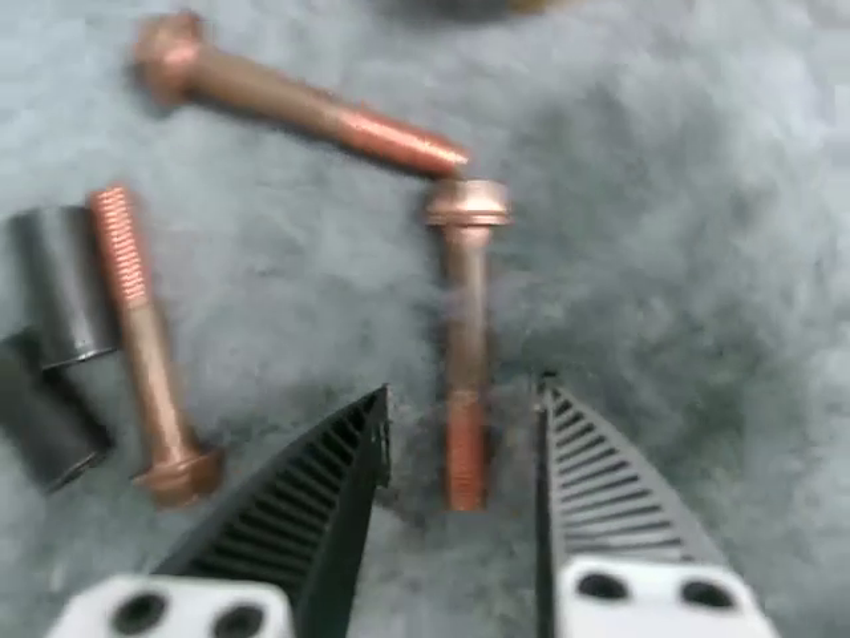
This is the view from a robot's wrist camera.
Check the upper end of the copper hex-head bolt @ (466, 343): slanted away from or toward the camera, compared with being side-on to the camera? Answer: Toward.
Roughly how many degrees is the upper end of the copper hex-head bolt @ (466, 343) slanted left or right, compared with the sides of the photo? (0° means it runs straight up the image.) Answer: 0°.
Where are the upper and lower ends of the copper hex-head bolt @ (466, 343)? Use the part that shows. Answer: (465, 179) and (468, 510)
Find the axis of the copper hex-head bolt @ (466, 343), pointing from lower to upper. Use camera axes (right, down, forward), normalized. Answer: [-0.01, -0.99, -0.12]
